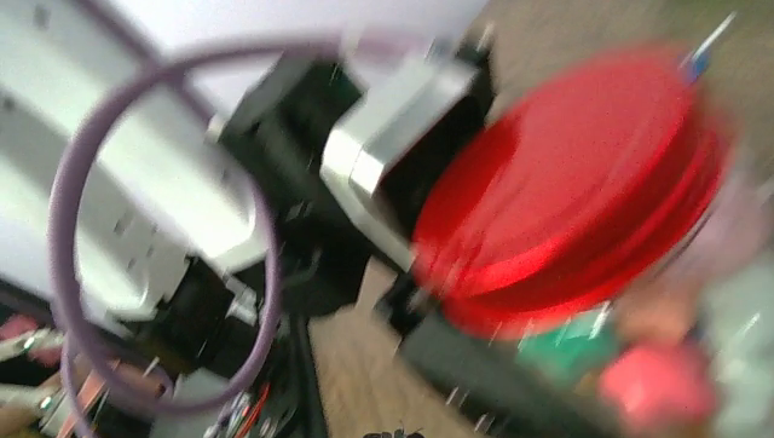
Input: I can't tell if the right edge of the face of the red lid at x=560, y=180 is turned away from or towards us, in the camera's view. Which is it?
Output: towards us
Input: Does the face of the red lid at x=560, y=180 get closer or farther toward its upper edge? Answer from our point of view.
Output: farther
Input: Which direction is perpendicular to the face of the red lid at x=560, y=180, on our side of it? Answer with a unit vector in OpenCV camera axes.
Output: x=-0.68, y=-0.59, z=-0.42
